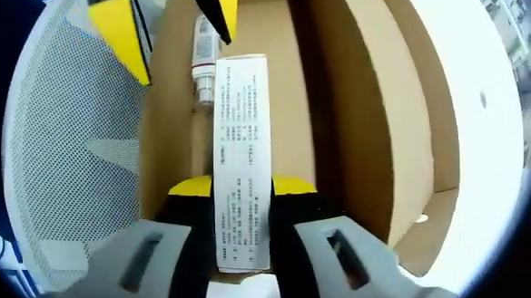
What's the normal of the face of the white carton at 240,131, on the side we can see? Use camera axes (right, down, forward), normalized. x=0.02, y=-0.04, z=-1.00
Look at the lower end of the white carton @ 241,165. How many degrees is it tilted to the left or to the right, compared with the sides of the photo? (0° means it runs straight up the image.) 0 degrees
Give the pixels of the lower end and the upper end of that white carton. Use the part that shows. 241,272 and 241,55
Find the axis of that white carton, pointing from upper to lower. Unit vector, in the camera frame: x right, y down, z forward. x=0.03, y=1.00, z=-0.07
